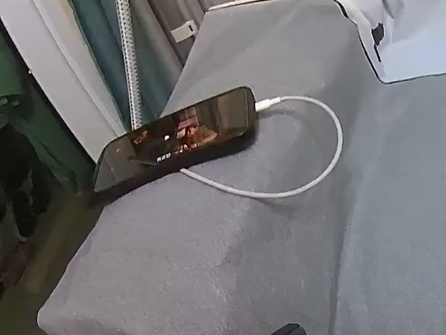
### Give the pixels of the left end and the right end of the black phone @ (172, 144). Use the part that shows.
(89, 182) and (258, 110)

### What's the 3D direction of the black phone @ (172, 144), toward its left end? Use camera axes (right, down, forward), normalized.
(-0.92, 0.32, 0.22)

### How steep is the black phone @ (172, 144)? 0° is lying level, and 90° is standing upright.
7°

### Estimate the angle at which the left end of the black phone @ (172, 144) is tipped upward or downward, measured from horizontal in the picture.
23° down

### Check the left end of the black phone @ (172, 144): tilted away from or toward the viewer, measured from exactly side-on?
Away

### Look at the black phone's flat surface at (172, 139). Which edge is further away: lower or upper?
Upper

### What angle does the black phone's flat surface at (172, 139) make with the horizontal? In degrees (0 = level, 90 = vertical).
8°

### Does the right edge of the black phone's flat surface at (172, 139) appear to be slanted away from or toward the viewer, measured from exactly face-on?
Toward

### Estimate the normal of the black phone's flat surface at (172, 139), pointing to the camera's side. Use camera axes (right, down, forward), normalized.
(-0.39, -0.70, -0.60)

